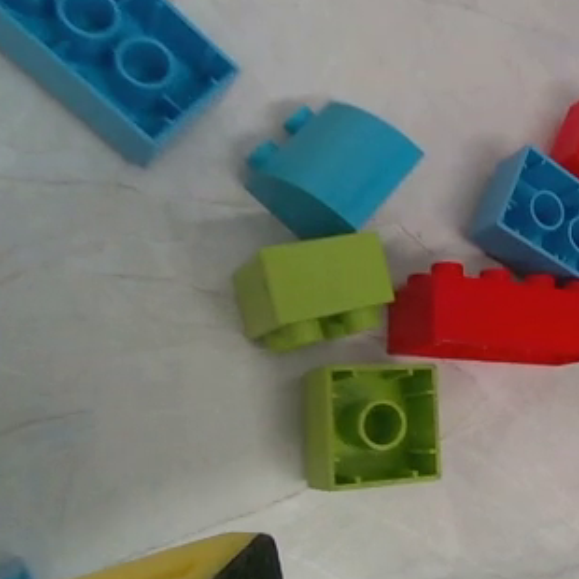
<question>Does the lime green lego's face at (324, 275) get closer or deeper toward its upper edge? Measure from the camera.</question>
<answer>deeper</answer>
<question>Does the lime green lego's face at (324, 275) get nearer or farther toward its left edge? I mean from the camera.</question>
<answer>nearer</answer>
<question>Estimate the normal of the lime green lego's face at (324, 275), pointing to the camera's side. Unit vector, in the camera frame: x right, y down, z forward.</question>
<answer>x=0.25, y=-0.16, z=-0.96</answer>
